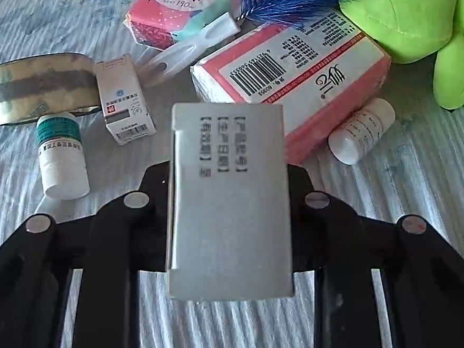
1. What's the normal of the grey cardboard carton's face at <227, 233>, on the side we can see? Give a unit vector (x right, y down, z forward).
x=-0.01, y=-0.27, z=-0.96
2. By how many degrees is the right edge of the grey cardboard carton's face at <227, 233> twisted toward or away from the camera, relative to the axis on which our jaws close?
3° toward.
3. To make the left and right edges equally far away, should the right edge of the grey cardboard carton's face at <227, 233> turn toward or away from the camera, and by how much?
Turn it 1° away from the camera.
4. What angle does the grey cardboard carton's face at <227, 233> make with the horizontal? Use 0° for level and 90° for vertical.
5°.
